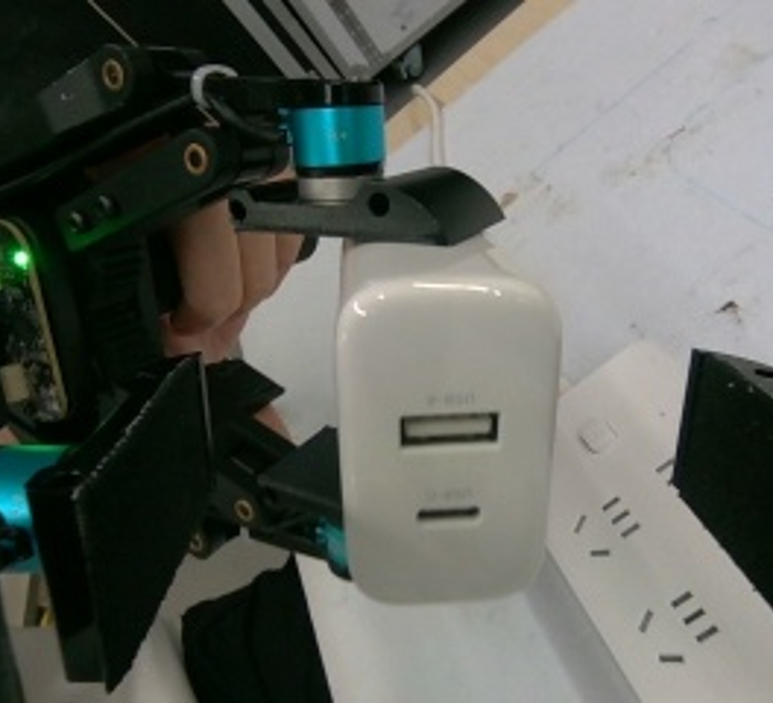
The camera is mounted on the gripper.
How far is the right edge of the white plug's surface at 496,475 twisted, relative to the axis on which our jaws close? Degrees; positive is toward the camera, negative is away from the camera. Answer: 2
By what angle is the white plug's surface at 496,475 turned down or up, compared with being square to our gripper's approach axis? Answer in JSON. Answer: {"direction": "none", "degrees": 0}
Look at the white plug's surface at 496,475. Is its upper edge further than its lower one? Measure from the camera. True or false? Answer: False
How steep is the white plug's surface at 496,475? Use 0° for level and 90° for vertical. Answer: 61°
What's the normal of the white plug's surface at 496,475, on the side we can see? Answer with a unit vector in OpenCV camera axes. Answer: x=-0.01, y=0.30, z=-0.95
